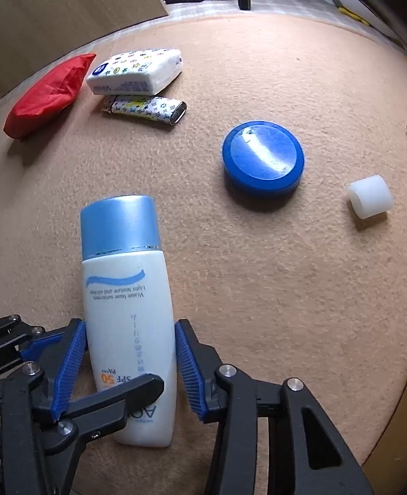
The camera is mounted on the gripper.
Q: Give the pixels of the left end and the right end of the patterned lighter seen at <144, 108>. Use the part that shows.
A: <101, 103> and <185, 116>
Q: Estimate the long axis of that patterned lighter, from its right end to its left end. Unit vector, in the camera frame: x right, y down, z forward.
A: [-0.81, -0.50, 0.30]
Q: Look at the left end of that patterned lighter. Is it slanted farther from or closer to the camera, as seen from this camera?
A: Farther from the camera
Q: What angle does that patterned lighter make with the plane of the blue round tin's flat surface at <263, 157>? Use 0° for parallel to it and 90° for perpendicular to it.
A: 2°
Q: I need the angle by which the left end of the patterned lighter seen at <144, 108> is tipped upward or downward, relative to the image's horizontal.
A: 9° upward
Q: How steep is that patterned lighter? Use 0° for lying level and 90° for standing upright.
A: 1°
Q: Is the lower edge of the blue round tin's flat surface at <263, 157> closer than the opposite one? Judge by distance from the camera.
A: Yes
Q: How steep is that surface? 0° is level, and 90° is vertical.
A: 1°
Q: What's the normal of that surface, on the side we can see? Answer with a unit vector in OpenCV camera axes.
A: [-0.19, -0.22, -0.96]
